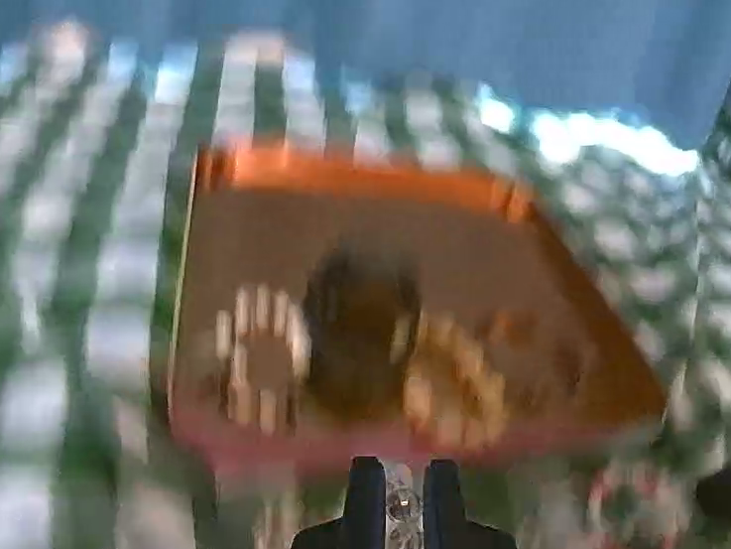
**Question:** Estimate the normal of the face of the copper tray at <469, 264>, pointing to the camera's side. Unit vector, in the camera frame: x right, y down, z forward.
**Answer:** (0.20, -0.80, -0.56)

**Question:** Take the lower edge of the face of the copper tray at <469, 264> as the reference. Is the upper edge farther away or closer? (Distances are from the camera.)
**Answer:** Farther away.

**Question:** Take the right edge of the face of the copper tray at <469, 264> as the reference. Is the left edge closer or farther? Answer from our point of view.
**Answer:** Closer.

